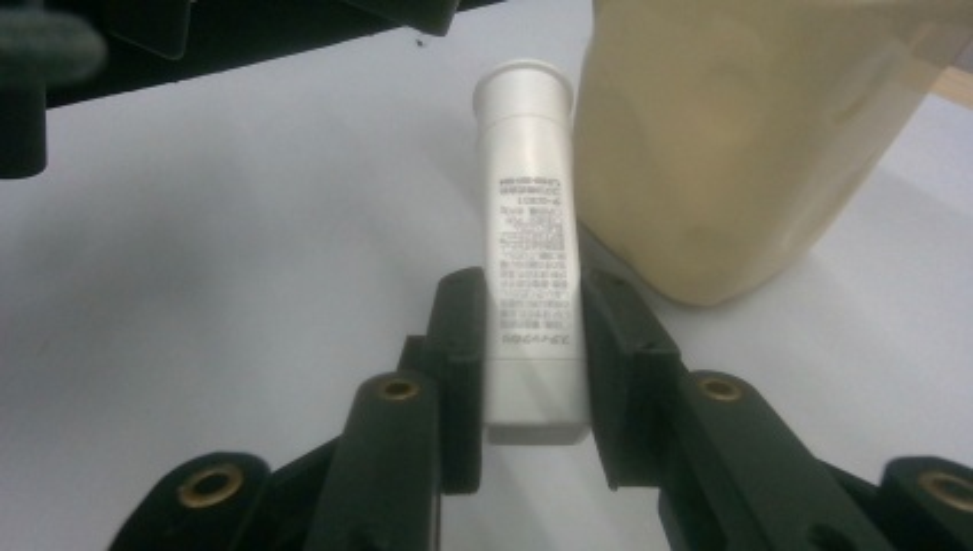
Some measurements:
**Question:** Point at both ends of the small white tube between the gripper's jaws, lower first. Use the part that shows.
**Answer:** [536, 444] and [519, 60]

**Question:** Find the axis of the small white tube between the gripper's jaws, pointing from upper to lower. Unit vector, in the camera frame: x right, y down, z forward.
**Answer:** (0.00, 0.91, -0.41)

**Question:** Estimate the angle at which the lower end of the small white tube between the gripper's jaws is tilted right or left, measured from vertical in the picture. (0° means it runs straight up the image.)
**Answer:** right by 2°

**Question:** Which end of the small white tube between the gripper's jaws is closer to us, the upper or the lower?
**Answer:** the lower end

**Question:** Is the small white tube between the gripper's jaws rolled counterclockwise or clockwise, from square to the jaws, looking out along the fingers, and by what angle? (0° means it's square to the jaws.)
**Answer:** 0°

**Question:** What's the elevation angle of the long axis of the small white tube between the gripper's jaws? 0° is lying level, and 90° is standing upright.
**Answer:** 16°

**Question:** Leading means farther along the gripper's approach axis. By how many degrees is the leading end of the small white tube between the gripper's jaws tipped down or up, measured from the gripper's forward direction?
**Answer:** up by 48°

